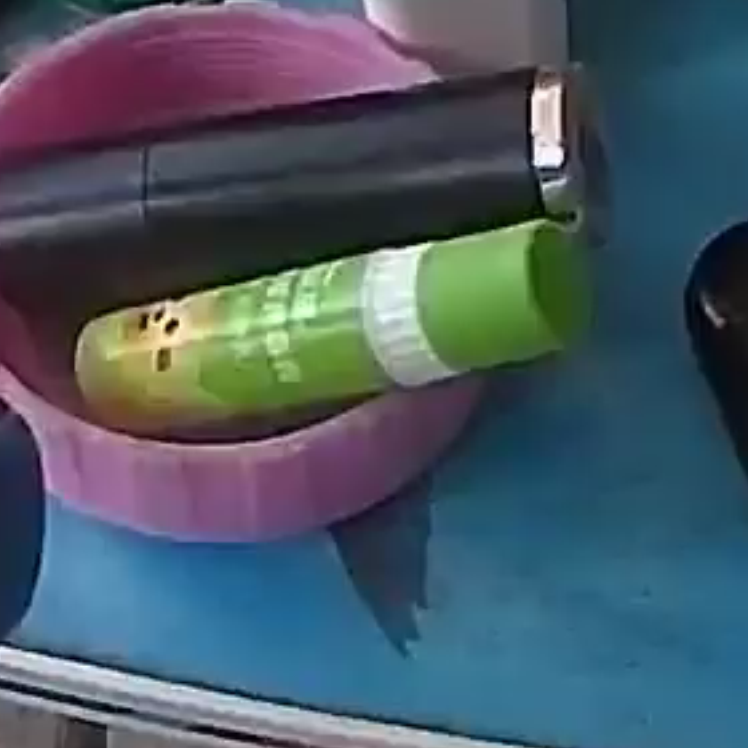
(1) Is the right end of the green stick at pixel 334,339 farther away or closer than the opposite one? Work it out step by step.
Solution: Ends: right 591,278; left 77,396
Axis, left to right (right, down, forward): x=0.82, y=-0.19, z=-0.54
Result: Closer
